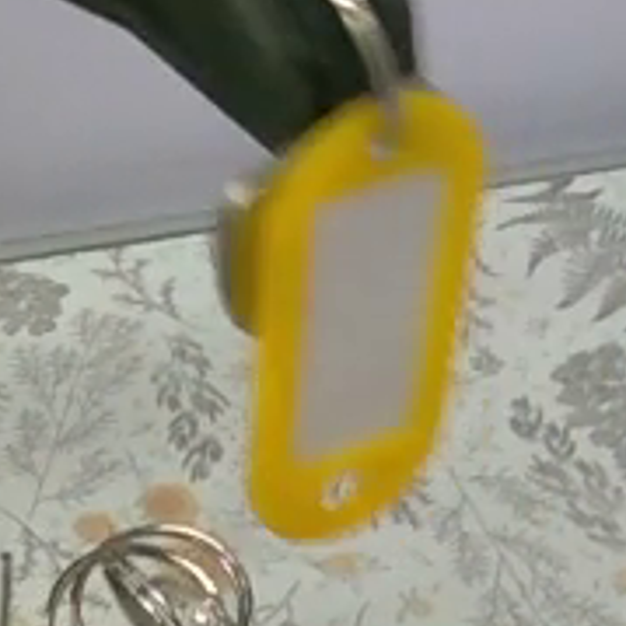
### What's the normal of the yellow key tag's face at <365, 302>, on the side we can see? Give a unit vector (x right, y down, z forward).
(0.50, 0.41, -0.76)

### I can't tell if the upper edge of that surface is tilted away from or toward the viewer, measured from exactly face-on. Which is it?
toward

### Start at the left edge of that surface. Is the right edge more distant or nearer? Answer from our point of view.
more distant

